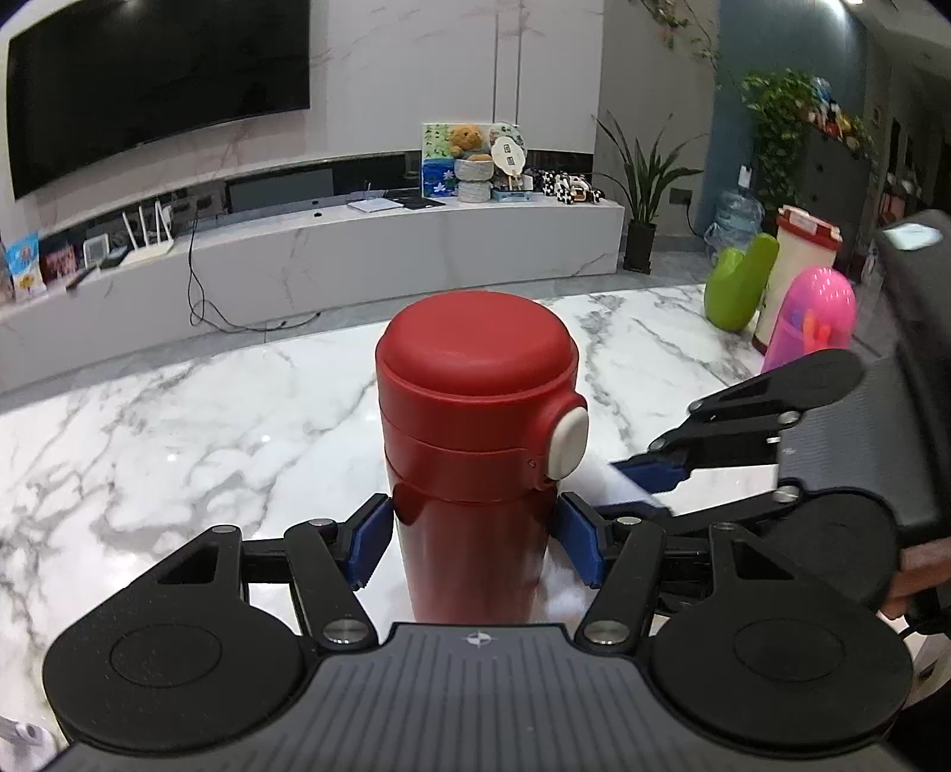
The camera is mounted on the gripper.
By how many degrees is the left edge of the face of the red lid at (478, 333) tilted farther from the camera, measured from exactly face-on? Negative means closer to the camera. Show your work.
Normal (right, down, forward): (0.00, -0.80, -0.60)
Result: -1

